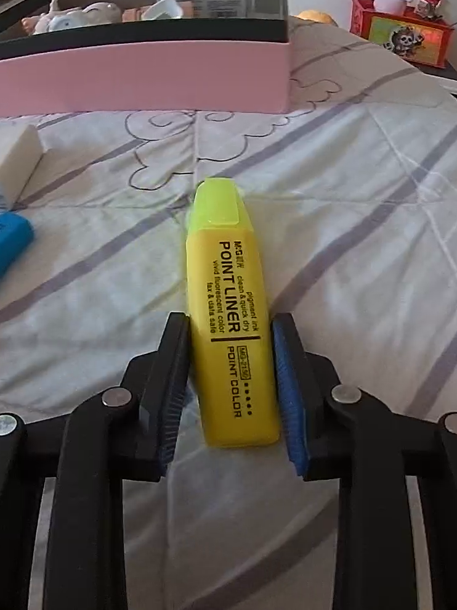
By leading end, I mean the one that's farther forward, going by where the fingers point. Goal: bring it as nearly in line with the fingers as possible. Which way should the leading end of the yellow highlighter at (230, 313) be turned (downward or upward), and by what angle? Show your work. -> Ends: upper (216, 177); lower (244, 449)
Axis, lower to upper (right, down, forward): x=-0.09, y=-0.90, z=0.42
Fingers: x=0.00, y=-0.44, z=0.90
Result: turn it 39° down
